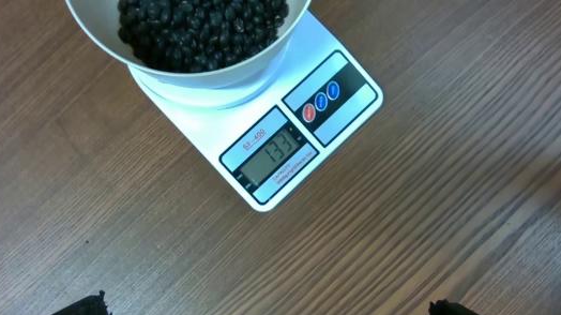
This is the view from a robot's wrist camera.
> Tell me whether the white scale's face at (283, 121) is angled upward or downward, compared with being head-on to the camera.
Upward.
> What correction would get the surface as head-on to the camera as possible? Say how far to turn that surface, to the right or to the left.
Turn it to the left by 6°.
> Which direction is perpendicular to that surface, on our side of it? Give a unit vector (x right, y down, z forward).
[0.10, -0.10, -0.99]
